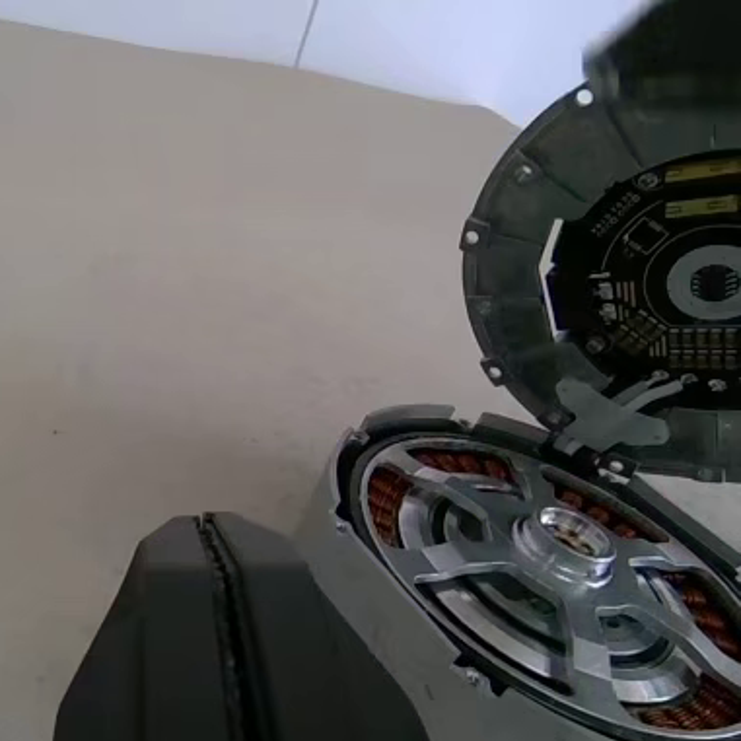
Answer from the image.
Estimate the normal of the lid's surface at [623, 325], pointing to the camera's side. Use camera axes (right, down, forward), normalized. (-0.38, 0.34, -0.86)
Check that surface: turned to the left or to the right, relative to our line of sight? left
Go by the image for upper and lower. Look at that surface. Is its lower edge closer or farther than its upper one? farther
